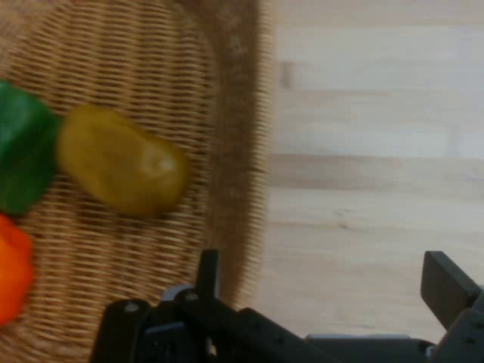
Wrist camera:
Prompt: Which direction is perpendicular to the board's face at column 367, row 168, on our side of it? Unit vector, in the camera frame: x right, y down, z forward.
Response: [-0.13, -0.18, -0.98]

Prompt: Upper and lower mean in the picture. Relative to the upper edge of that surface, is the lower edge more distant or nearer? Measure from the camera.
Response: nearer

